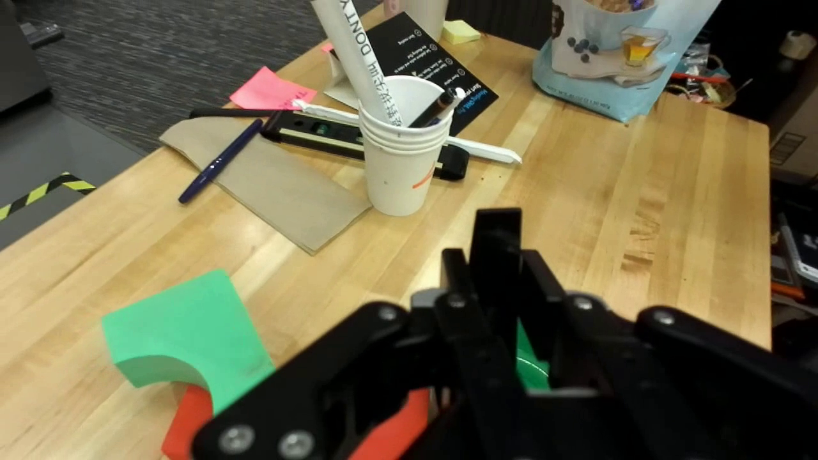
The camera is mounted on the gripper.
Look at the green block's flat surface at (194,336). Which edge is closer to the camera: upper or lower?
Lower
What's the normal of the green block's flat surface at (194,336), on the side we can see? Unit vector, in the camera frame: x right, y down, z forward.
x=0.07, y=-0.66, z=-0.75
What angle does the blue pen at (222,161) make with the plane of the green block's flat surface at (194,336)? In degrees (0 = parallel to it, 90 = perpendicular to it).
0 degrees
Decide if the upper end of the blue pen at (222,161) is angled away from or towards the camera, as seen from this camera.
Away
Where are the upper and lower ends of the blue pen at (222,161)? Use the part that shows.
(262,120) and (180,202)
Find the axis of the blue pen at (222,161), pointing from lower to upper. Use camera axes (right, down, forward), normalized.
x=0.34, y=-0.69, z=0.64
